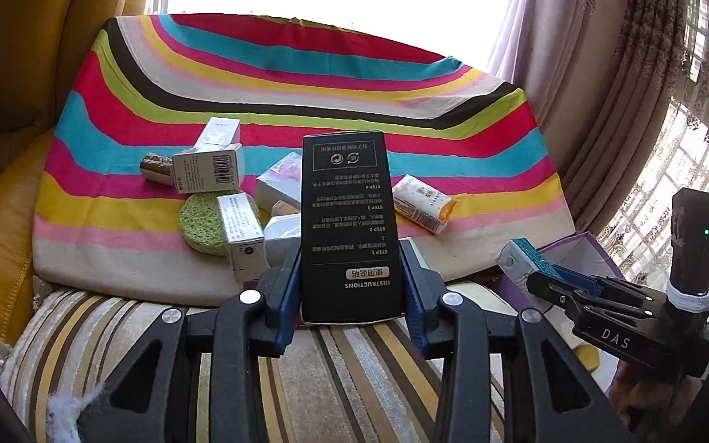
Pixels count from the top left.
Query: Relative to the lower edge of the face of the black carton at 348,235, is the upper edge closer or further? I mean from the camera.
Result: further
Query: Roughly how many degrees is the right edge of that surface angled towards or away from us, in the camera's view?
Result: 3 deg towards us
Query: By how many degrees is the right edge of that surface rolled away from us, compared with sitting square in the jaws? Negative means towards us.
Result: -3
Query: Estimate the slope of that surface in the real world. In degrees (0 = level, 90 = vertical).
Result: 32 deg
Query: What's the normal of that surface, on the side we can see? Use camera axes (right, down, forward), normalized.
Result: x=-0.03, y=-0.29, z=-0.96
